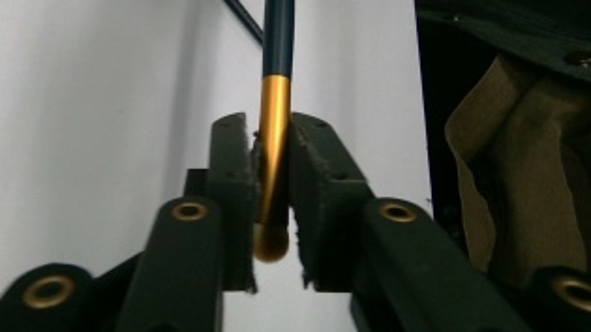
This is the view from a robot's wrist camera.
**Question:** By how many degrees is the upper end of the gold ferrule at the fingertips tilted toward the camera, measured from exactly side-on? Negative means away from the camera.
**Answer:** 1

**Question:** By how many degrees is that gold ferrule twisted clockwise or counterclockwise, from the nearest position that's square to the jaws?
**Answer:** 3 deg clockwise

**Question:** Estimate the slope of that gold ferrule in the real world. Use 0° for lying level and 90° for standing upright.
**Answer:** 13 deg

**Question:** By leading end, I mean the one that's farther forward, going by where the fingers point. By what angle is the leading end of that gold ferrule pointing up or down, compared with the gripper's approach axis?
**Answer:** 70 deg up

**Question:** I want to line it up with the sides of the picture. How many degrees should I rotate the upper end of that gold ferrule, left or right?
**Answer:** Turn it 2 deg left

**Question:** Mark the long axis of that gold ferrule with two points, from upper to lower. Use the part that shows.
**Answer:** (278,75) and (271,225)

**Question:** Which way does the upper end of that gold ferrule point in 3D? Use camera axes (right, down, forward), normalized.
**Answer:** [0.05, -1.00, -0.05]

